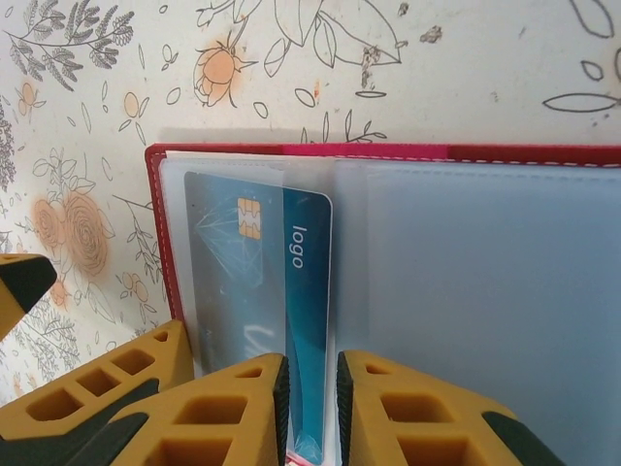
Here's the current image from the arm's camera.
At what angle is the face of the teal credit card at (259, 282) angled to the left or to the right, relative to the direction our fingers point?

Left by 37°.

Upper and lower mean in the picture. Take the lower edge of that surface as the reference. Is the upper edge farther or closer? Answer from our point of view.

Closer.

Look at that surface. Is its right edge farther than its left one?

No.

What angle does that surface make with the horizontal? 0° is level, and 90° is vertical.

3°.

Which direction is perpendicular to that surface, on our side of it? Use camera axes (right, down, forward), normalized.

x=-0.59, y=0.22, z=-0.78

